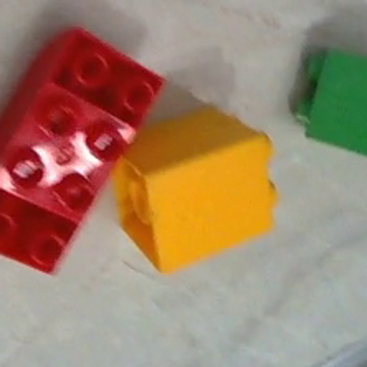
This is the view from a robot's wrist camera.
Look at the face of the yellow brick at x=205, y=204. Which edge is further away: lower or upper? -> Lower
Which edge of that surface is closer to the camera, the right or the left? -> Left
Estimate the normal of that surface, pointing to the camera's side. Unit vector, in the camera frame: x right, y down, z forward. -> (0.45, 0.38, -0.81)
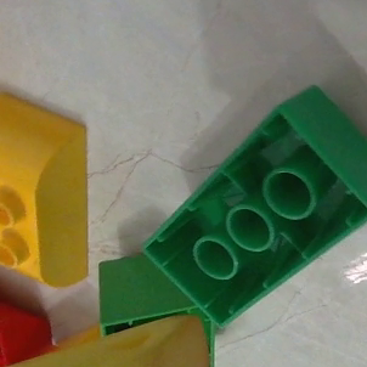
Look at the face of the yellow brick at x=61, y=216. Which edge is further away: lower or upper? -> Lower
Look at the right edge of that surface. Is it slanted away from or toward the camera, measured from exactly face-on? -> Away
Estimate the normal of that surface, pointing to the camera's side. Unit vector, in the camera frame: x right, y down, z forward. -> (0.75, 0.41, -0.52)
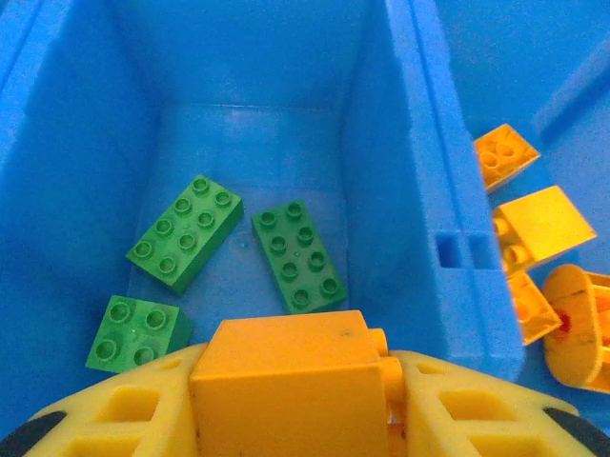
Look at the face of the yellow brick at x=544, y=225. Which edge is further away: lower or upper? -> Upper
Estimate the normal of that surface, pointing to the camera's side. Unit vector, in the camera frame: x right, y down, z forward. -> (0.07, -0.43, -0.90)
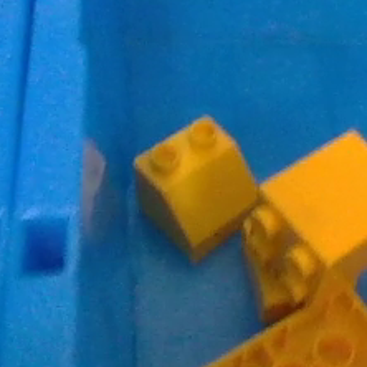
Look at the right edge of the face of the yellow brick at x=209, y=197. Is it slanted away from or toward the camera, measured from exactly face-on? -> Away
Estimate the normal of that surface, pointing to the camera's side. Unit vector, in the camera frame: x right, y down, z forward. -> (0.41, 0.10, -0.91)
